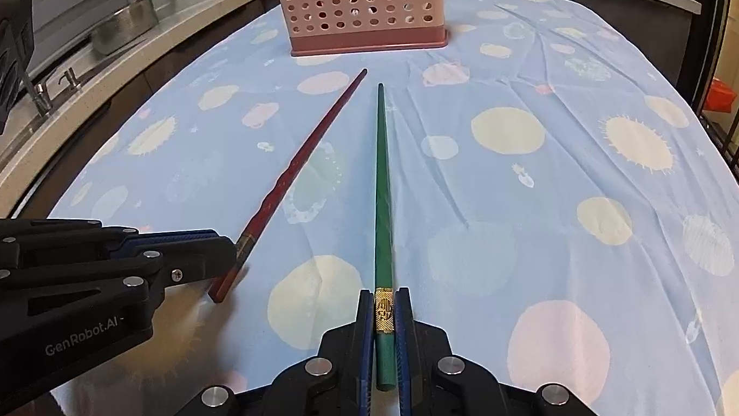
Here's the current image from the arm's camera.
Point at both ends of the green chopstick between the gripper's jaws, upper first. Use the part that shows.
(380,83) and (385,390)
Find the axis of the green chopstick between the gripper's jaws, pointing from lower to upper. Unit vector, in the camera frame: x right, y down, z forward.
(0.02, -0.67, 0.74)
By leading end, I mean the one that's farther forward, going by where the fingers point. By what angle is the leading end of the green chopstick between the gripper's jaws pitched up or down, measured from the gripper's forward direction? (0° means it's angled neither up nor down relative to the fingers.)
Up by 29°
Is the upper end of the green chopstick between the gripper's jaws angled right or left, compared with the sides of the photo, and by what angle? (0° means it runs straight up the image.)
Left by 1°
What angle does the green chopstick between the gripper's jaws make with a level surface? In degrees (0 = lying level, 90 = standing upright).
5°
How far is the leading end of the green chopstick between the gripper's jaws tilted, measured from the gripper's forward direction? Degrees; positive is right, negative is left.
-1
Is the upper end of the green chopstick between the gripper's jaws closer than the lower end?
No
